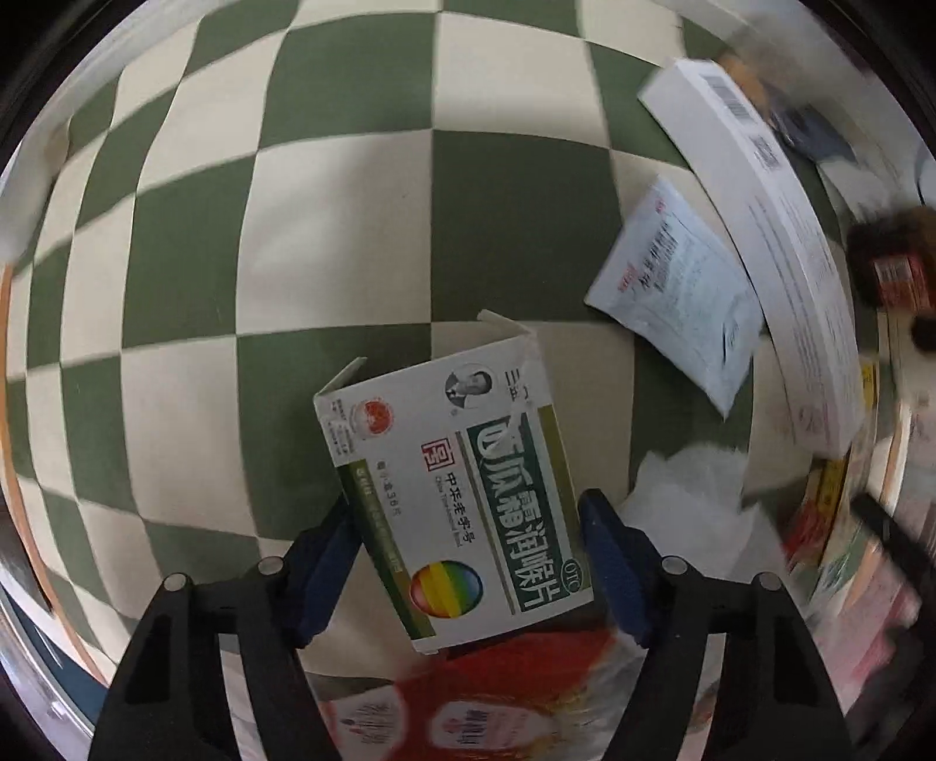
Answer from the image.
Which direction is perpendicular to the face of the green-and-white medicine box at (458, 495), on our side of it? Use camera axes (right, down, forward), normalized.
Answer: (0.08, 0.00, -1.00)
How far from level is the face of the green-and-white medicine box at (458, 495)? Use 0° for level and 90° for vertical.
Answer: 4 degrees
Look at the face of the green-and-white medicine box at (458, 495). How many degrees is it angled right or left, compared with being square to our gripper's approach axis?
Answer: 4 degrees right
